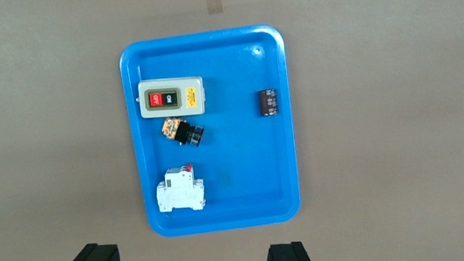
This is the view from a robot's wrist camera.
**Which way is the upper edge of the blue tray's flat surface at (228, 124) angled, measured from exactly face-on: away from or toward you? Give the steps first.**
Normal (right, down, forward): (0.05, 0.18, -0.98)
Result: Toward.

